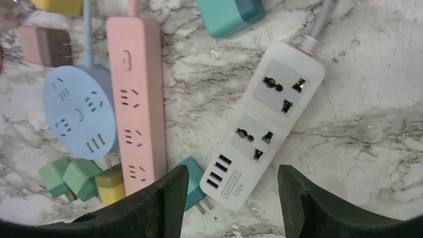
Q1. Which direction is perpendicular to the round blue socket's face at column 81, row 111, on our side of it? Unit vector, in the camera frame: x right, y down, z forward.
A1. [-0.44, 0.23, -0.87]

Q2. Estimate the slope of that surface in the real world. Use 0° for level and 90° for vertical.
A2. 0 degrees

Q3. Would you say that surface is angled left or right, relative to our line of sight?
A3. Left

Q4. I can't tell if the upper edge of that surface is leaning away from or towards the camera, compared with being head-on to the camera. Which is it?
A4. Towards the camera

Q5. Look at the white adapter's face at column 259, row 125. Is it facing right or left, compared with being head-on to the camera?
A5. Left

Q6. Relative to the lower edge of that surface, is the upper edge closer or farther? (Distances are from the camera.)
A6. Closer

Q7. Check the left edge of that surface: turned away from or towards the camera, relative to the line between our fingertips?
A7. Away from the camera

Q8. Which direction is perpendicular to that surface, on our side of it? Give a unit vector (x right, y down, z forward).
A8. [-0.46, 0.23, -0.86]

